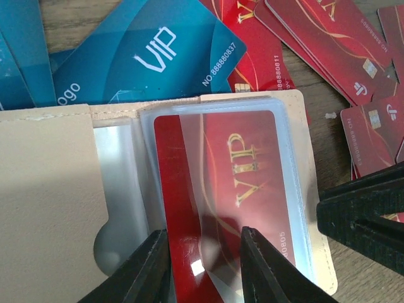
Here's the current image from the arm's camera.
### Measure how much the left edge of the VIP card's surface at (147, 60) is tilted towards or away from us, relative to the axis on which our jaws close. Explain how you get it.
Normal (right, down, forward): (0.32, -0.11, -0.94)
Line between the fingertips: (1.00, -0.01, -0.02)
Result: Towards by 20 degrees.

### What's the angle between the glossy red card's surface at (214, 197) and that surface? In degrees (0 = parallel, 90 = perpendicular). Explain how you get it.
Normal (right, down, forward): (0.36, -0.11, -0.93)
Other normal: (0.32, -0.11, -0.94)
Result: 2 degrees.

